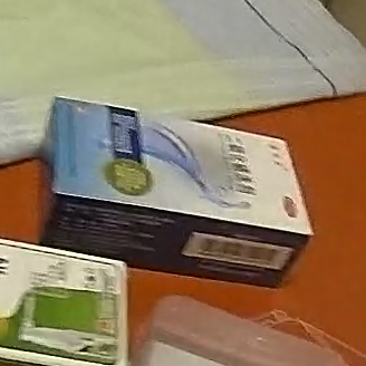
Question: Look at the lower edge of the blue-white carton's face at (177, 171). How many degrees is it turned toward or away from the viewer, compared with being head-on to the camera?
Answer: 47° toward

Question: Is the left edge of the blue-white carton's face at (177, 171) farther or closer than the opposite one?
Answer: closer

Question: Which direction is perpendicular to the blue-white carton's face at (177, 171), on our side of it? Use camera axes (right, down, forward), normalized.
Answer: x=0.32, y=-0.69, z=-0.65

